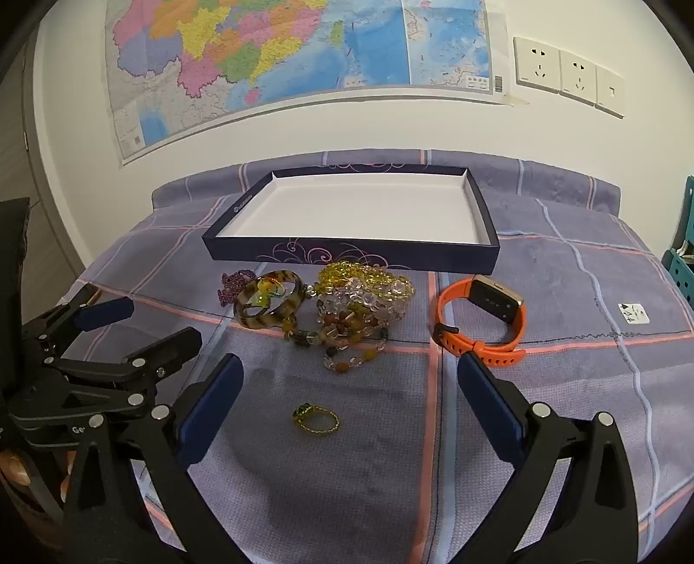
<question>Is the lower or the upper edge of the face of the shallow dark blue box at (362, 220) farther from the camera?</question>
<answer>Upper</answer>
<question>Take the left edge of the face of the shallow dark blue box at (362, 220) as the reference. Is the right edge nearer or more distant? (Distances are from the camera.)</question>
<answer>Nearer</answer>
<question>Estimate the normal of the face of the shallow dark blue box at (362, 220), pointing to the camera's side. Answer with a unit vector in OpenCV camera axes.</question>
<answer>x=-0.12, y=-0.71, z=-0.69</answer>
